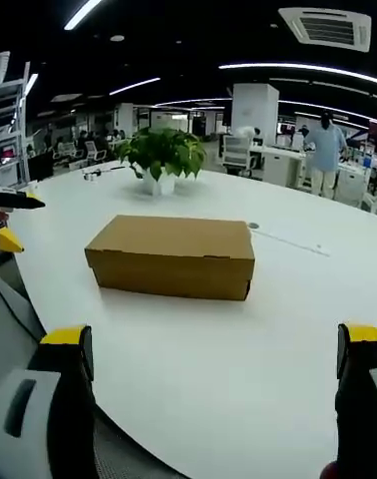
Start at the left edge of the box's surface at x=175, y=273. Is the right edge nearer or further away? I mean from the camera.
nearer
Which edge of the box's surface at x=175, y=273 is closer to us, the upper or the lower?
upper
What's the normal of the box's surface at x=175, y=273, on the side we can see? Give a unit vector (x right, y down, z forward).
x=-0.13, y=0.52, z=-0.84
